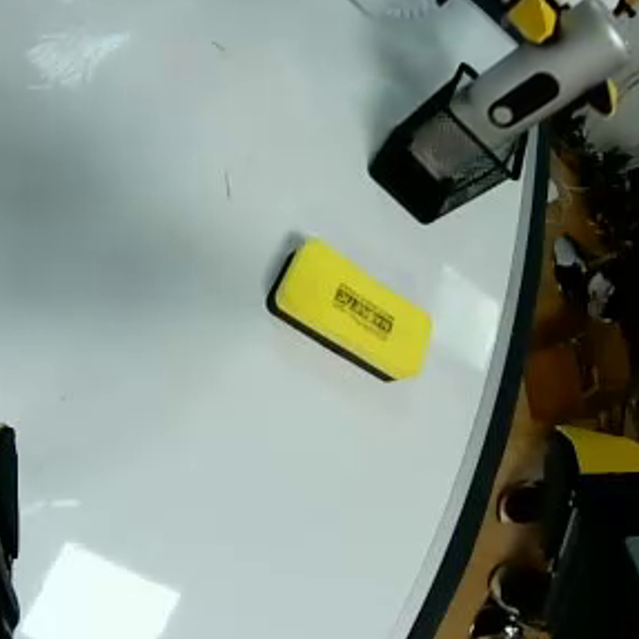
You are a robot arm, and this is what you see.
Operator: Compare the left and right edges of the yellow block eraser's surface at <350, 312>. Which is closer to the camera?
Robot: the left edge
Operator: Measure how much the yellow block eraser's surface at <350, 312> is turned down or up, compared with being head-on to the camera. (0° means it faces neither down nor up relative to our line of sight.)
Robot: 10 degrees up
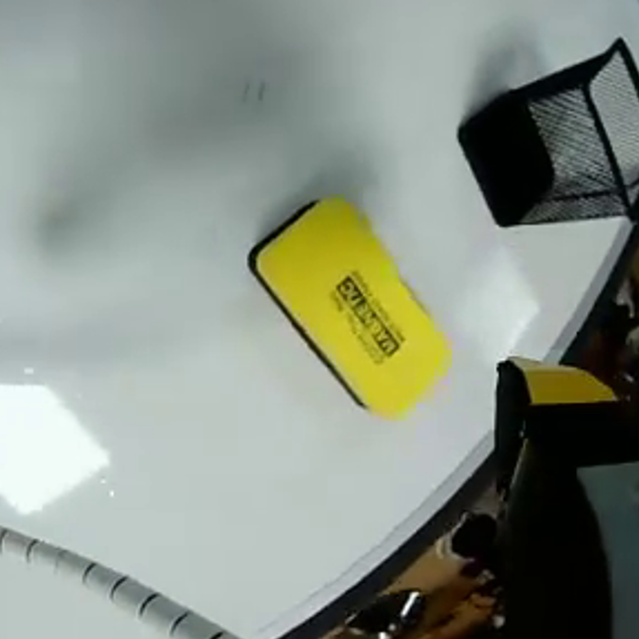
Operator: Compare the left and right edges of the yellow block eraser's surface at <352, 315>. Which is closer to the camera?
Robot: the left edge
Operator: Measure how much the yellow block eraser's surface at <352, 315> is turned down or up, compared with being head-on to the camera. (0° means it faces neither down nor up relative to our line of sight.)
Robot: 9 degrees down
